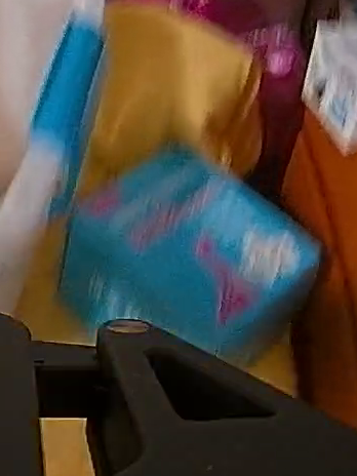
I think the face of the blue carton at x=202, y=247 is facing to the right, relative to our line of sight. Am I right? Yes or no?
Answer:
Yes
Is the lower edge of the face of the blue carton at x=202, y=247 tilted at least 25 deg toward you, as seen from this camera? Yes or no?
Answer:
Yes
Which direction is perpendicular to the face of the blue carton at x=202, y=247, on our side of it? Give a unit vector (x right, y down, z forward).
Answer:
x=0.17, y=-0.65, z=-0.74
